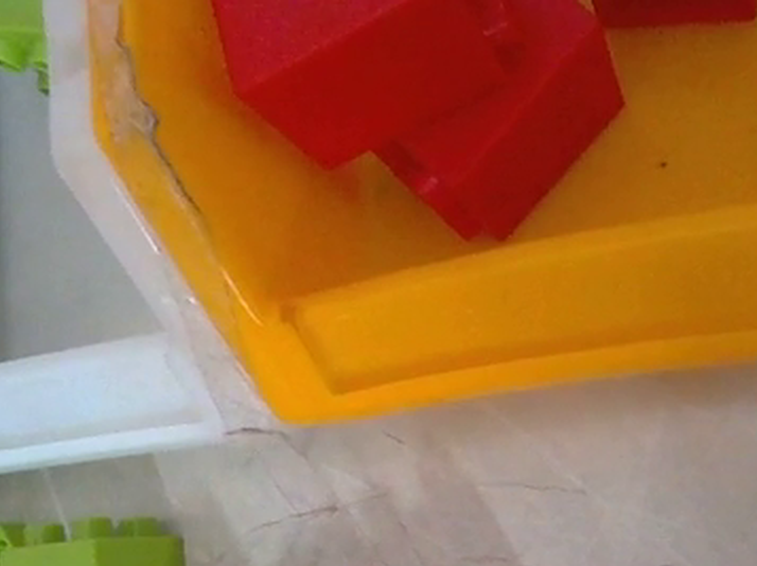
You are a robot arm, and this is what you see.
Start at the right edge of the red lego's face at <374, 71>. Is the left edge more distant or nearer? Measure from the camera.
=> Nearer.
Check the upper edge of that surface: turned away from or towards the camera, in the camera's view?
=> Towards.
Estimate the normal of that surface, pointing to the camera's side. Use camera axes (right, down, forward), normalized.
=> x=0.32, y=0.82, z=-0.46
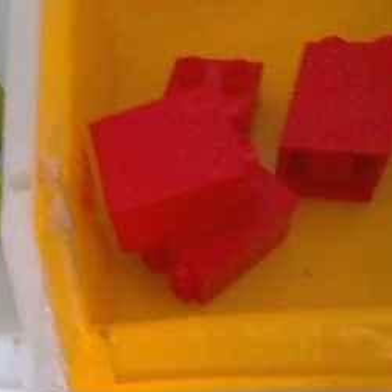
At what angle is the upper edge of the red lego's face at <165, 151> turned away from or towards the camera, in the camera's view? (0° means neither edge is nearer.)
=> Away by 30 deg.
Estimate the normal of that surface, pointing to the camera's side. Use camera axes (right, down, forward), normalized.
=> x=0.00, y=-0.43, z=-0.90
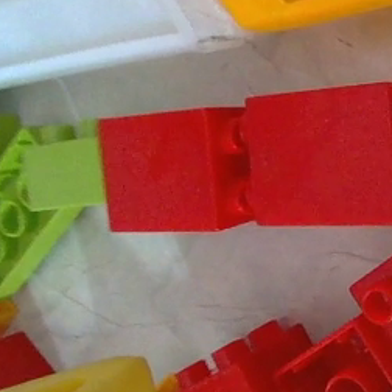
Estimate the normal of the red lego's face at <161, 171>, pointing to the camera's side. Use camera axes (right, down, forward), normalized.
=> x=-0.64, y=0.14, z=-0.76
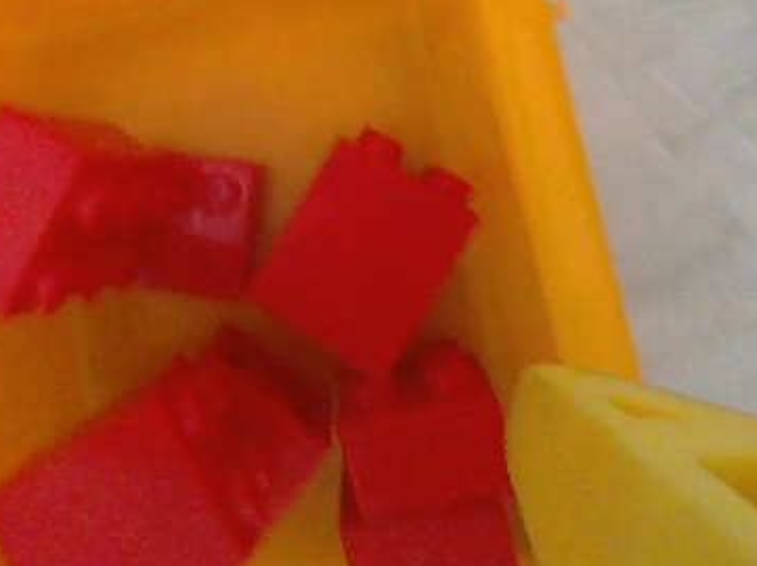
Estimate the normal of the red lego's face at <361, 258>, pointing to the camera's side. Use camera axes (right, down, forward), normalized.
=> x=0.02, y=0.15, z=-0.99
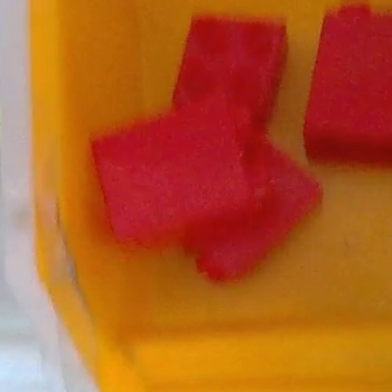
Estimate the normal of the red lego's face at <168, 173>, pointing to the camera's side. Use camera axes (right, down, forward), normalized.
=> x=-0.14, y=-0.17, z=-0.98
